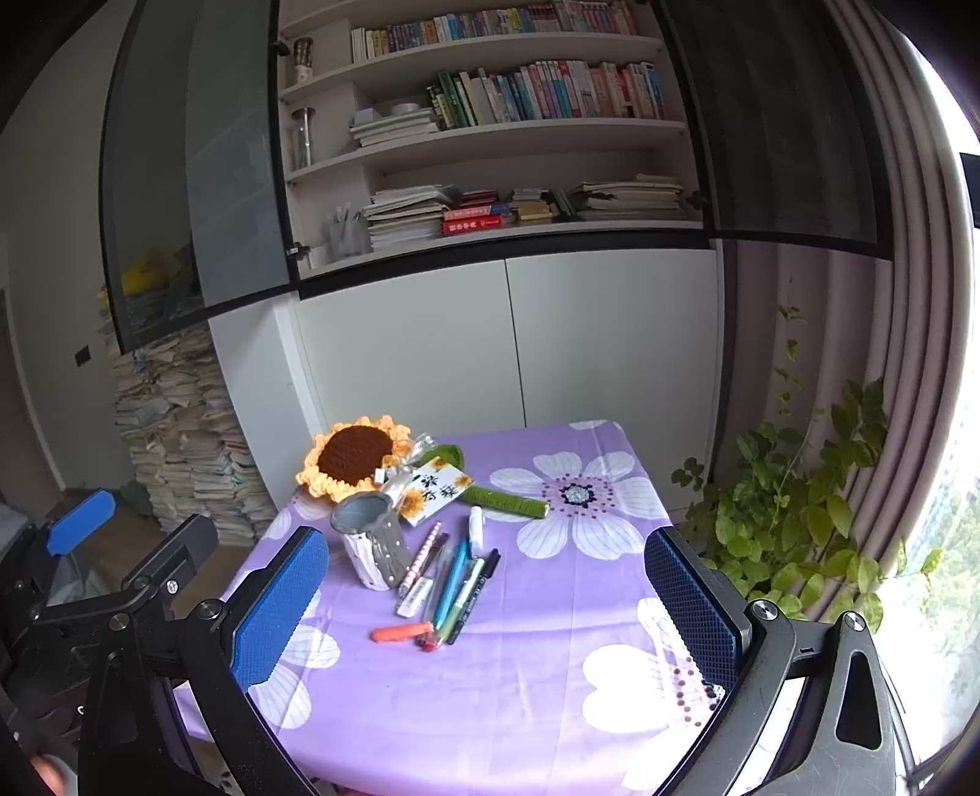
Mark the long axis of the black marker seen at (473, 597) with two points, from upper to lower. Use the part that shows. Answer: (498, 549) and (448, 644)
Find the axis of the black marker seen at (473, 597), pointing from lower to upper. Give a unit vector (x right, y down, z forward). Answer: x=0.35, y=-0.39, z=0.85
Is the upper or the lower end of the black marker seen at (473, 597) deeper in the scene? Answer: upper
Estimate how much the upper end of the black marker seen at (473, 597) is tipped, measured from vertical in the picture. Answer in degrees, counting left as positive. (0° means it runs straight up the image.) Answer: -28
